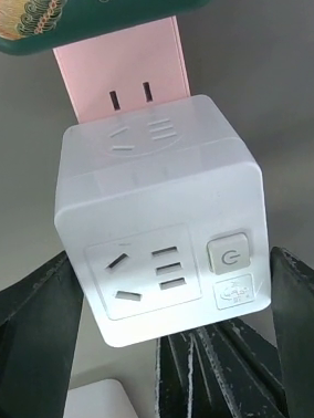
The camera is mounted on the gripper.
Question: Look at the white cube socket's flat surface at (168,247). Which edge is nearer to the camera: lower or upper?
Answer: Upper

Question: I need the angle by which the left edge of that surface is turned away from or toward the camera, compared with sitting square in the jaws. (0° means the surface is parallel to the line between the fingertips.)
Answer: 8° toward

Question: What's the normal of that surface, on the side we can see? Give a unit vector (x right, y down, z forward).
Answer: x=0.10, y=0.52, z=-0.85

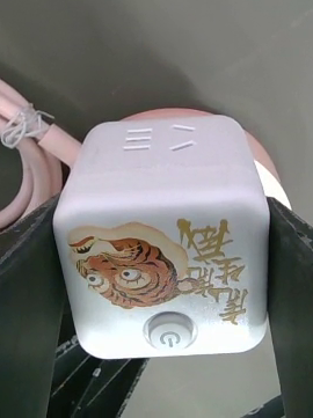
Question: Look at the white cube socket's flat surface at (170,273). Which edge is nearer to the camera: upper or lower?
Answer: Upper

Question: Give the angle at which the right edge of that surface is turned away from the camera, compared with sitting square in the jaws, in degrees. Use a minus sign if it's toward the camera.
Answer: -2

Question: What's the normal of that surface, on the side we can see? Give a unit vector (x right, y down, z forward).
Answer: x=-0.07, y=0.47, z=-0.88

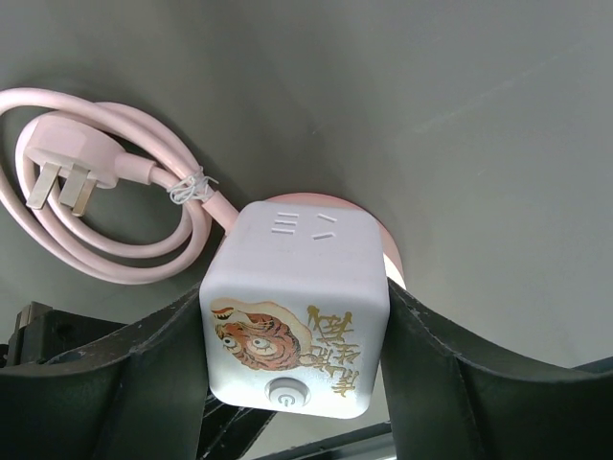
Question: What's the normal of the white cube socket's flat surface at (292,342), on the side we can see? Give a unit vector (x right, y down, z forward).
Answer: x=-0.08, y=0.42, z=-0.90

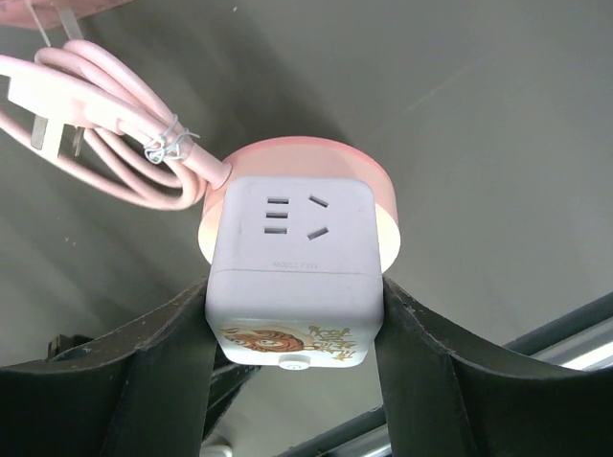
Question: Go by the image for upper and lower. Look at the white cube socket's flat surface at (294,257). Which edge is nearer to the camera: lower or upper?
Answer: Lower

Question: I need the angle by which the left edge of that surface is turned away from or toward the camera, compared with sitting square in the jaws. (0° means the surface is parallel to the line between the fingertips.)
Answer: 1° toward

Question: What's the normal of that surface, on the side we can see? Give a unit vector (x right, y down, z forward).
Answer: x=0.02, y=-0.56, z=-0.83

